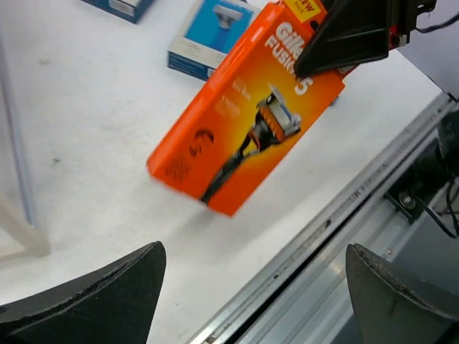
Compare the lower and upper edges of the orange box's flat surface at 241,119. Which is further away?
lower

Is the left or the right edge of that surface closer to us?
left

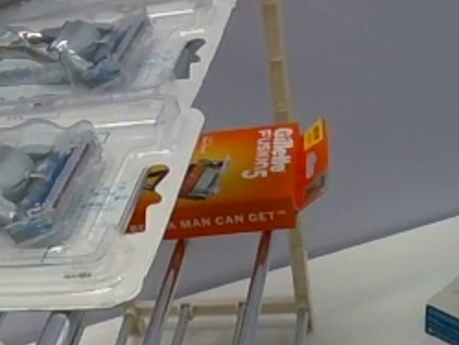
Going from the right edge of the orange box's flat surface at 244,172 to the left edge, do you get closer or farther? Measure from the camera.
farther

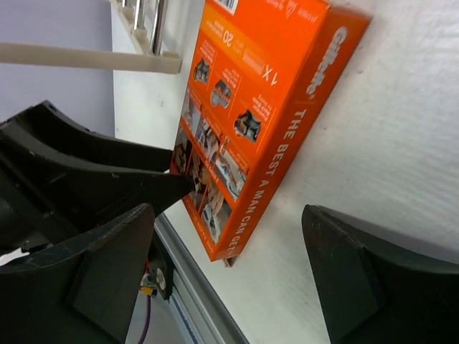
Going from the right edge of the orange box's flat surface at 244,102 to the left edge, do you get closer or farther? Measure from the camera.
farther

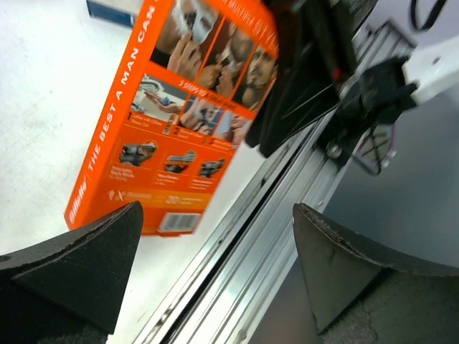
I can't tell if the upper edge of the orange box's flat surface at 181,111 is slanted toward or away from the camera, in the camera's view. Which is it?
toward

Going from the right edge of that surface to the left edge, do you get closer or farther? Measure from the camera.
closer

